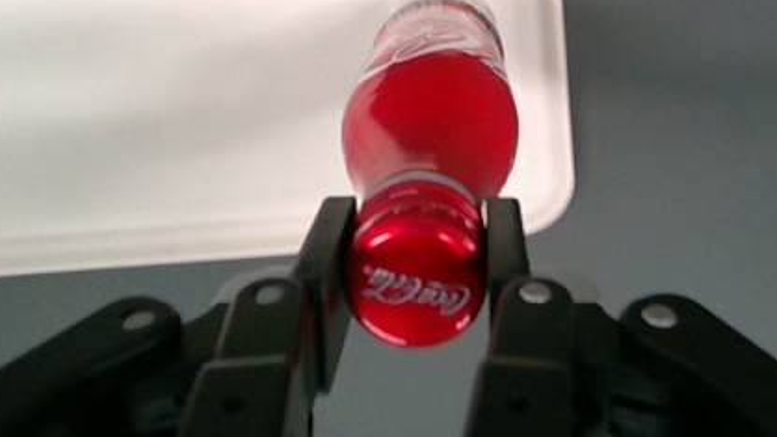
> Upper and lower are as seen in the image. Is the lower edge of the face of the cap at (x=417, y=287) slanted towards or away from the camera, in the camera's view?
away
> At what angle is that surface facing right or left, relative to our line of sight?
left by 1°
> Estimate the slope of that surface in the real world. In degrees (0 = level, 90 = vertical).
9°
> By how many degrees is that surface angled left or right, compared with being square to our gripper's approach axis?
right by 2°
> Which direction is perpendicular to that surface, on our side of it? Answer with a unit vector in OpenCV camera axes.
x=-0.05, y=0.39, z=-0.92
